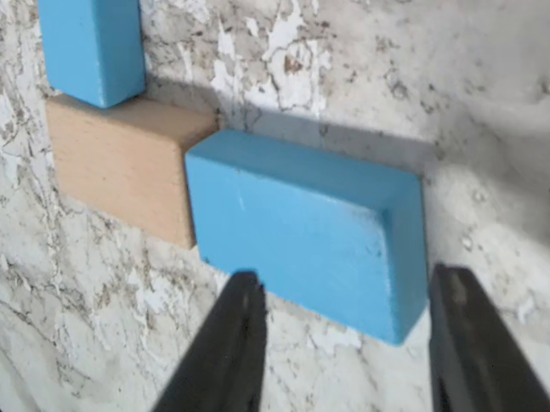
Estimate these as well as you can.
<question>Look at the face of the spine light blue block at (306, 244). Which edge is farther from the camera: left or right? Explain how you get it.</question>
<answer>Normal (right, down, forward): x=-0.60, y=0.45, z=-0.65
Result: Left.</answer>
